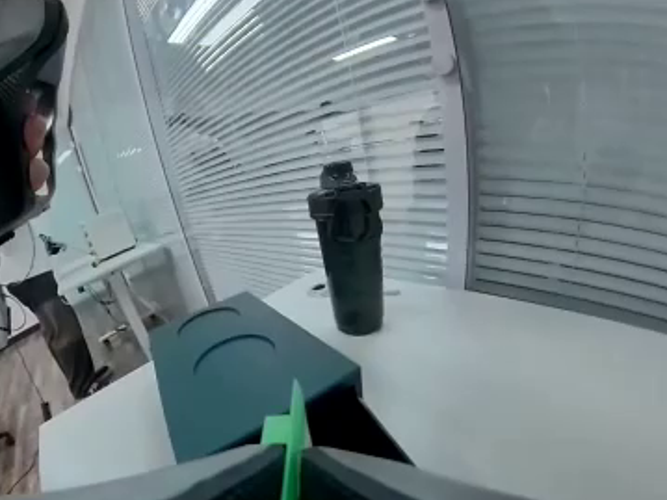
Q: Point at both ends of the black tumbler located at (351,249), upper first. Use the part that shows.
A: (337,161) and (362,335)
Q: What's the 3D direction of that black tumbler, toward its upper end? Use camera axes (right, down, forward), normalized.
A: x=-0.16, y=-0.93, z=-0.33
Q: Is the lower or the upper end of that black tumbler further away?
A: Lower.
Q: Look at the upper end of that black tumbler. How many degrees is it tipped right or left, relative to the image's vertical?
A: Left by 8°.
